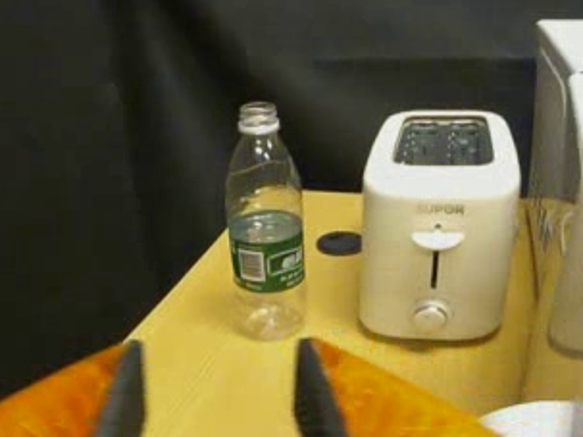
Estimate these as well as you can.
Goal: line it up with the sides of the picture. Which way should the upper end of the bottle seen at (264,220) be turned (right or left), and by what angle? turn it 3 degrees right
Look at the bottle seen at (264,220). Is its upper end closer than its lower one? yes
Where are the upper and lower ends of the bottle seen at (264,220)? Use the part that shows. (257,102) and (271,338)
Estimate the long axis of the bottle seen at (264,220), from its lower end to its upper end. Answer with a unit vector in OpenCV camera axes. [-0.04, -0.93, -0.36]
